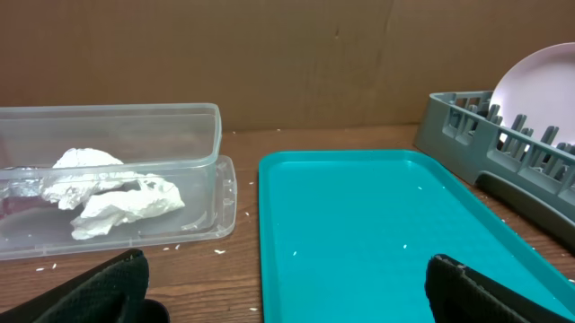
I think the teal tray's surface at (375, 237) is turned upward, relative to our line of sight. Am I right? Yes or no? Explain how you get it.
Normal (right, down, forward): [0.05, -0.87, -0.49]
Result: Yes

